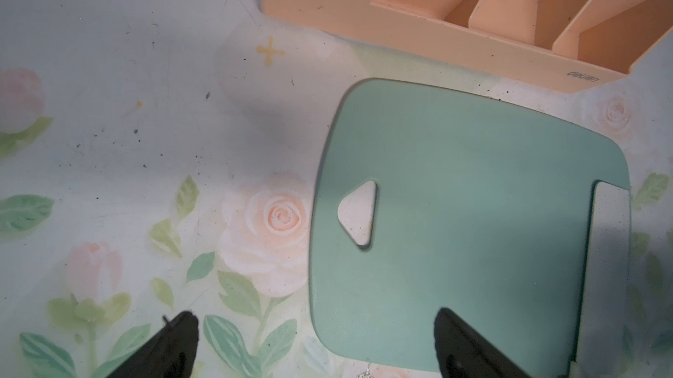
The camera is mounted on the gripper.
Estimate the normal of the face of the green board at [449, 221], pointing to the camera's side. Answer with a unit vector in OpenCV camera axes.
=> (0.23, 0.06, -0.97)
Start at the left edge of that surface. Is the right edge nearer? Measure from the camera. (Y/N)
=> N
